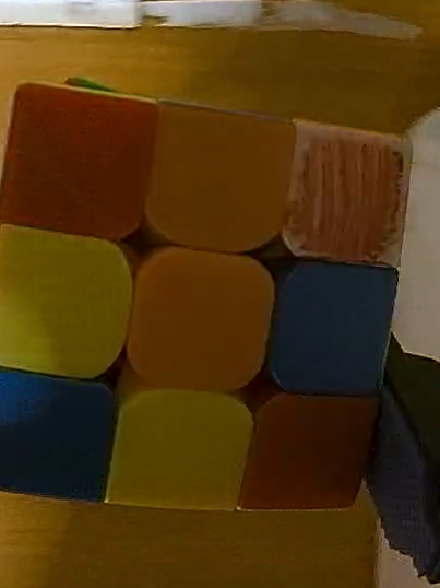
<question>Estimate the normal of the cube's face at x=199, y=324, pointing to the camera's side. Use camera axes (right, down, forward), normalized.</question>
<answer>x=0.19, y=0.17, z=-0.97</answer>
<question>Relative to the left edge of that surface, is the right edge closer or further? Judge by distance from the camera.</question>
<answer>Further</answer>
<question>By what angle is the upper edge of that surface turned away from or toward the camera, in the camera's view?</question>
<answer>Toward by 13°</answer>
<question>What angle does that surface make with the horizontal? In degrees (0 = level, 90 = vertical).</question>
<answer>17°</answer>
